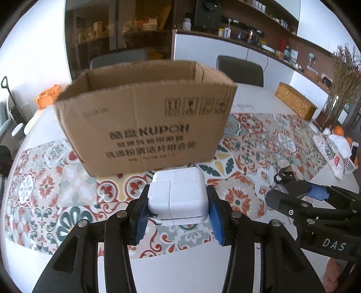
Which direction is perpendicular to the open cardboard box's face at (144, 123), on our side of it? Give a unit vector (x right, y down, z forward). (0.25, 0.72, -0.65)
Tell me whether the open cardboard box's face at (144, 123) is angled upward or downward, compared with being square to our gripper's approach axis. down
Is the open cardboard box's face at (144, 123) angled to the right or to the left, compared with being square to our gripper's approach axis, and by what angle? right by 17 degrees
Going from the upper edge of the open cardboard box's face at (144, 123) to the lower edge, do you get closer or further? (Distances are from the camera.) further
